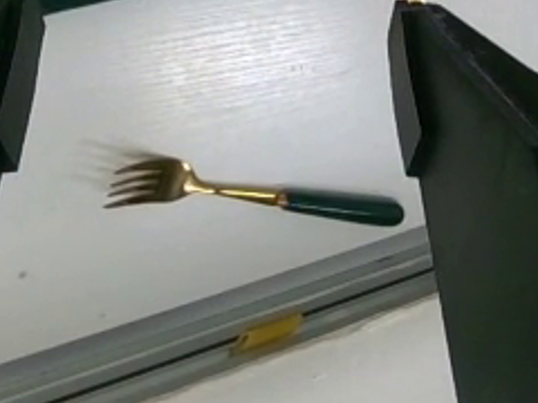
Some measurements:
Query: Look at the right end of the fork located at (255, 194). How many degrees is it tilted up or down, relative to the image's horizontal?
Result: 8 degrees down
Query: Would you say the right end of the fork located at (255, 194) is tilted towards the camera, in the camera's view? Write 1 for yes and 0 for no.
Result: 0
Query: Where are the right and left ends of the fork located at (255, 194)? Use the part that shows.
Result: (402, 215) and (111, 172)
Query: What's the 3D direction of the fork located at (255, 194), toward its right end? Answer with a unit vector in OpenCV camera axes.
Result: (0.86, 0.12, 0.50)
